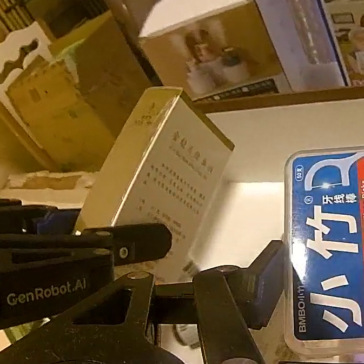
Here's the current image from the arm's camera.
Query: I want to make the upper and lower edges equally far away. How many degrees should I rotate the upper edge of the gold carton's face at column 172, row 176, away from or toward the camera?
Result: turn it 6° away from the camera
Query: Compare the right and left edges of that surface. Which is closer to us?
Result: left
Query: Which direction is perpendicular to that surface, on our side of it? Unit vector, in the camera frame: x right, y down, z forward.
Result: (0.59, 0.10, -0.80)
